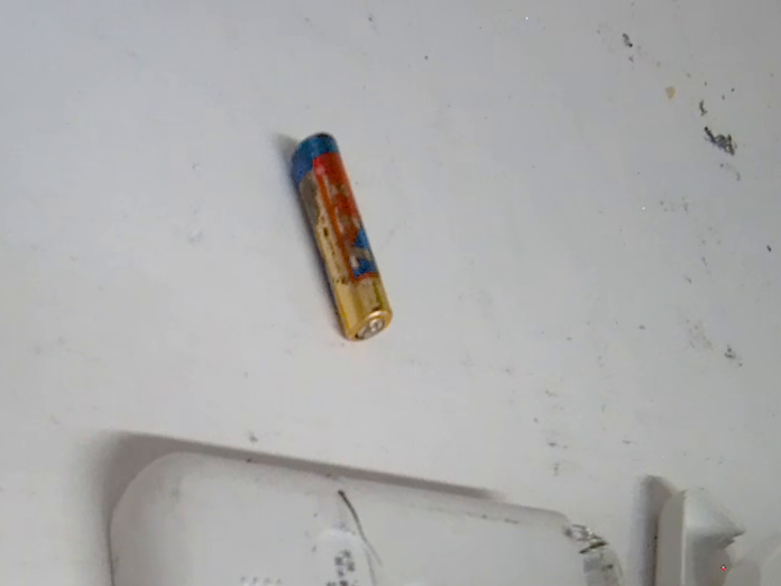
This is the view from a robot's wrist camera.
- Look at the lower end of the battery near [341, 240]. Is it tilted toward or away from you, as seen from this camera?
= Toward.
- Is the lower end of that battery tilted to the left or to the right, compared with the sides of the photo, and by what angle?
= 18 deg right.
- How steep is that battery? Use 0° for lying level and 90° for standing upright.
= 0 deg.
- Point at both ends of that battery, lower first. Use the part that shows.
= [372, 335] and [307, 137]
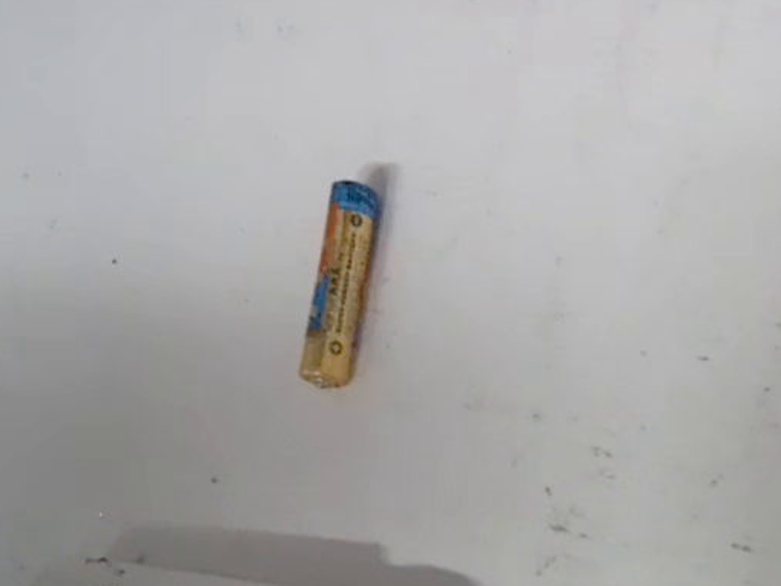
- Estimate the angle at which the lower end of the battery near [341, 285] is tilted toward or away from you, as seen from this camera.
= 14 deg toward.
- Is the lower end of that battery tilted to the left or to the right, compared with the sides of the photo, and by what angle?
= 9 deg left.
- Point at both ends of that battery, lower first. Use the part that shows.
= [325, 387] and [357, 181]
